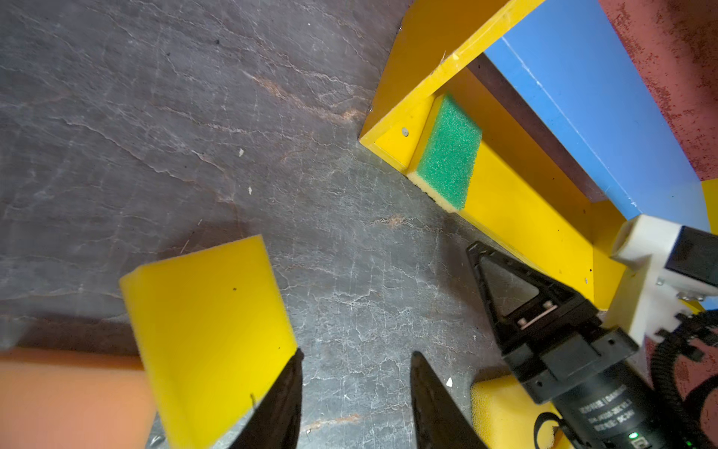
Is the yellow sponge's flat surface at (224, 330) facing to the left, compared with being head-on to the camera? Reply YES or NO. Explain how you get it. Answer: Normal (right, down, forward): [0.75, -0.25, -0.62]
Result: NO
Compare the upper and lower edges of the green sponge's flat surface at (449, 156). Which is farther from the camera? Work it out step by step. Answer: Normal (right, down, forward): [0.47, -0.15, -0.87]
Result: upper
